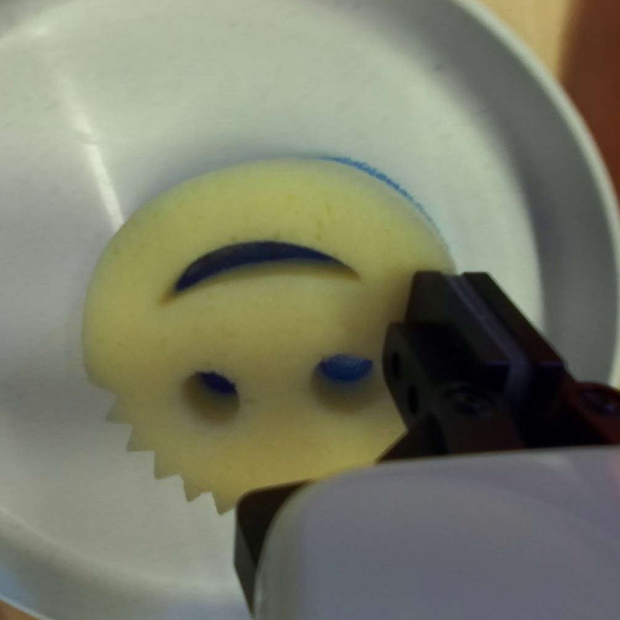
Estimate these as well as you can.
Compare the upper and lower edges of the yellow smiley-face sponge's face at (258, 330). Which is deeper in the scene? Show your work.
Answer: Normal (right, down, forward): (0.08, 0.39, -0.92)
Result: lower
